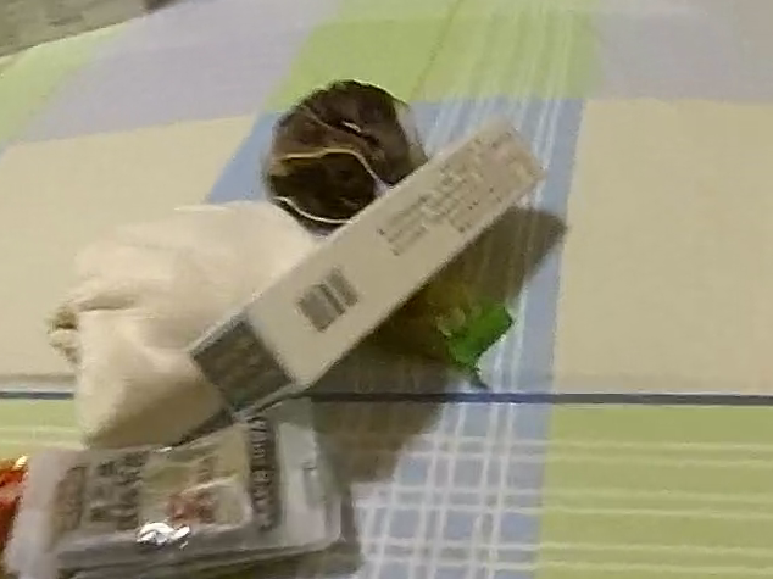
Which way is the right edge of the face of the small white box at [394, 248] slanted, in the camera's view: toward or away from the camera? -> Away from the camera
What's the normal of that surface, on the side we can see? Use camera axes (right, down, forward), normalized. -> (0.50, -0.39, -0.77)
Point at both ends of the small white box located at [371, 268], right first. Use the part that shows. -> [522, 138] and [223, 402]
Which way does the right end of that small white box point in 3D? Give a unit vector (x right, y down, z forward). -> (0.58, -0.54, 0.61)
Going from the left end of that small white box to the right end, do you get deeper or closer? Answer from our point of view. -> Deeper
